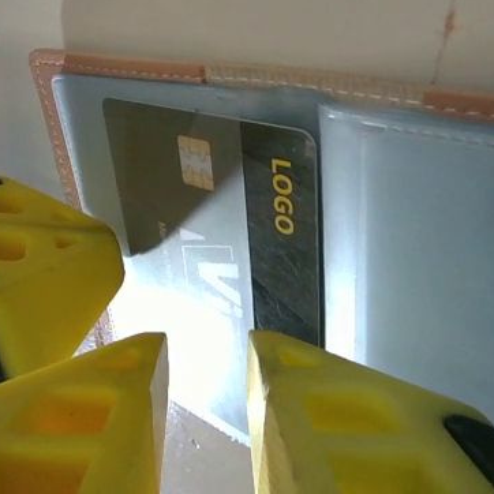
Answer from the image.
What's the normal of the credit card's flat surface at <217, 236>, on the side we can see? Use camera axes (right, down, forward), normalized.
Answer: (-0.57, 0.50, -0.65)
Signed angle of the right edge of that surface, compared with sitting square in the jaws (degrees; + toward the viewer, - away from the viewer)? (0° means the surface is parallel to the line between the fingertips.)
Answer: 38
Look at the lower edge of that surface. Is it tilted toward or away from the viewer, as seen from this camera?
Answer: Away.
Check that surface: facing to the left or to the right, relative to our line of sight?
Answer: Left.
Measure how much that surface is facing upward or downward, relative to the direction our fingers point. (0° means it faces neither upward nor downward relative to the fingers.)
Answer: Down by 4°.
